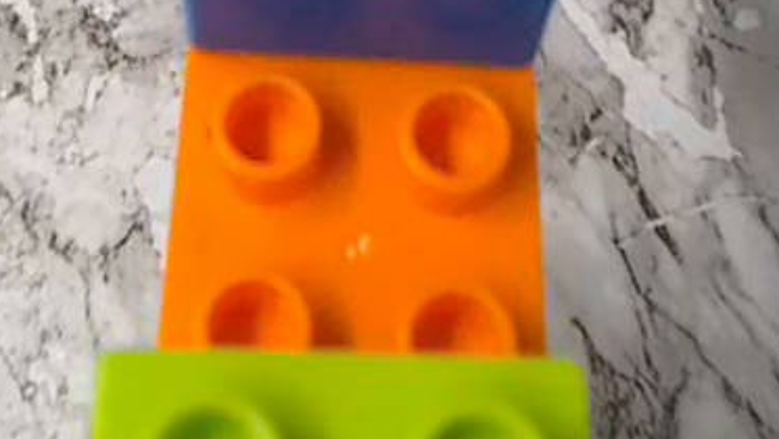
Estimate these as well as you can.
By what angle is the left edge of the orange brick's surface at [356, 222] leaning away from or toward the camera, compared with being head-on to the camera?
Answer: Away by 1°.
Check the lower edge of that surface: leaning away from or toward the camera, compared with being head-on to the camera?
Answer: Toward.
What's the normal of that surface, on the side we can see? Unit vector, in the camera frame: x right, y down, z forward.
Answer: x=0.00, y=-0.34, z=-0.94
